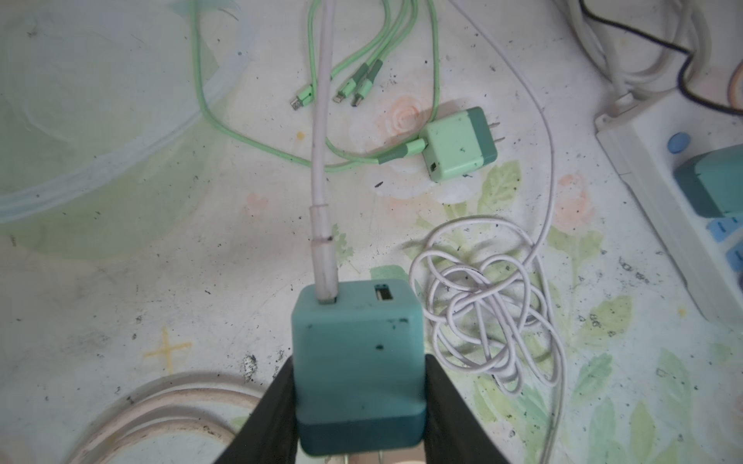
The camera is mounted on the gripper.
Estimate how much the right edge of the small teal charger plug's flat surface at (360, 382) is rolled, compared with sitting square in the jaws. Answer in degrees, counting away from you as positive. 1
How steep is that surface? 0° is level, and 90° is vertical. 11 deg.
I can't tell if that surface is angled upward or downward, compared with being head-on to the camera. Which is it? Downward.
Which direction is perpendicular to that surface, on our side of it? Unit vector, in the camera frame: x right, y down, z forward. (0.07, 0.14, -0.99)
